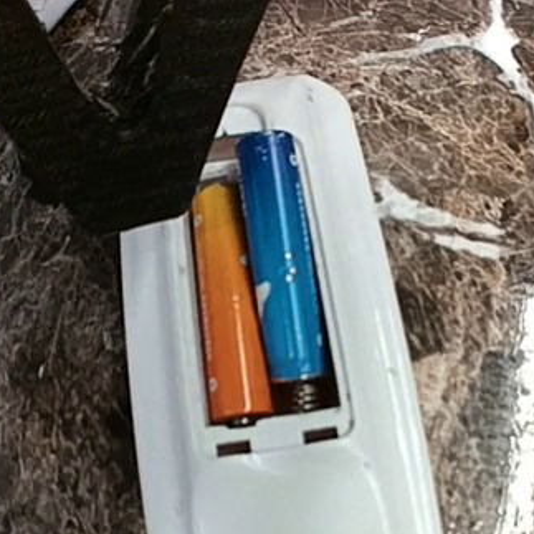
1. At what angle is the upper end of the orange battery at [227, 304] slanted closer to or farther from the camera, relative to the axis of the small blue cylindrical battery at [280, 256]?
8 deg farther
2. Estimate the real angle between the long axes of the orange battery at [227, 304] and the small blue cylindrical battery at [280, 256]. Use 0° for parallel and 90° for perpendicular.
9 deg
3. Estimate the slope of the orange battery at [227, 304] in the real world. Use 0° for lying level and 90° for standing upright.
3 deg
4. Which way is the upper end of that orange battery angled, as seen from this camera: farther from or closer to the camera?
farther
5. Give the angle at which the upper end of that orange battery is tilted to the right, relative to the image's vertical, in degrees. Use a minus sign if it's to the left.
-7
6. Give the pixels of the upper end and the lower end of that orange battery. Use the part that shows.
[213, 184] and [243, 424]
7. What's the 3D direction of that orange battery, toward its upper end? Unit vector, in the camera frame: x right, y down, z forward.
x=-0.13, y=-0.91, z=0.40
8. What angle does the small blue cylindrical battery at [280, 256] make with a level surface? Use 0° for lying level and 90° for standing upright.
11 deg
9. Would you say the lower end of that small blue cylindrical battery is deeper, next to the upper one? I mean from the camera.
no
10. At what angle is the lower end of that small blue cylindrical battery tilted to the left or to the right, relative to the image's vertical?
7 deg right
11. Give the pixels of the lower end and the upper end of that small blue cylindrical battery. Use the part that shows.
[297, 382] and [264, 131]
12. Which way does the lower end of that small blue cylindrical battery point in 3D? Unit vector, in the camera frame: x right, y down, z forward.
x=0.12, y=0.96, z=-0.26
